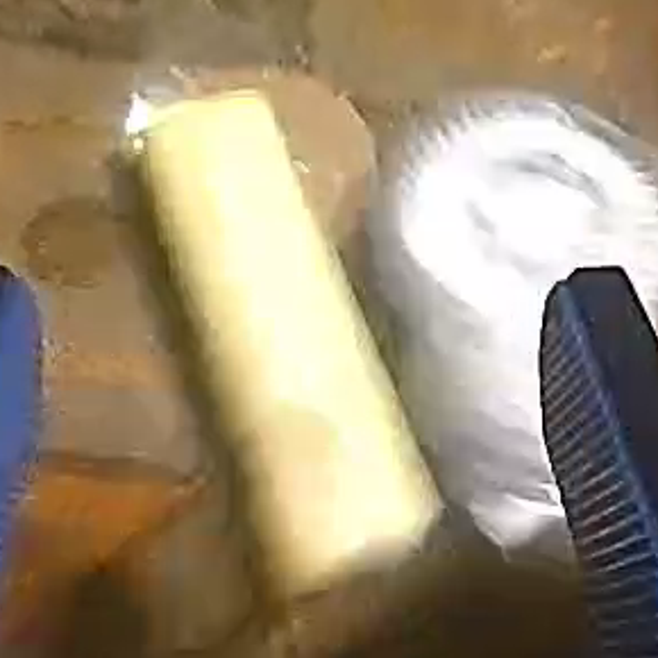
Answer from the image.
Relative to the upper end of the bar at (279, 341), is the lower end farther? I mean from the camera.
No

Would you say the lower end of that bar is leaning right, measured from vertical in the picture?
Yes

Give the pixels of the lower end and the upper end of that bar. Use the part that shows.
(366, 585) and (194, 94)

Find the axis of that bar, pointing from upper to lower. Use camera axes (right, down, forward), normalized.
(0.33, 0.89, -0.32)

